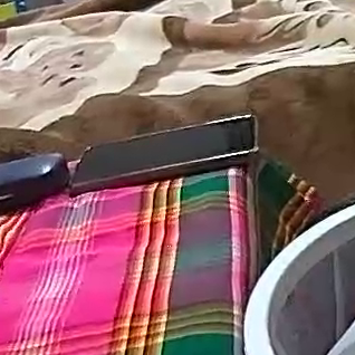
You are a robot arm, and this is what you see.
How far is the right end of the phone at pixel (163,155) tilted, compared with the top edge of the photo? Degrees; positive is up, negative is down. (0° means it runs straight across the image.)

11

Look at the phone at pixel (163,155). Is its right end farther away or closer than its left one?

closer

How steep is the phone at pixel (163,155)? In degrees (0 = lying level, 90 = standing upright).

1°

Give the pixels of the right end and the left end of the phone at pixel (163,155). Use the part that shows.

(258,137) and (68,175)

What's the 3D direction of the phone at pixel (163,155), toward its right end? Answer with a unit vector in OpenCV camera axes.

(0.97, -0.18, -0.17)

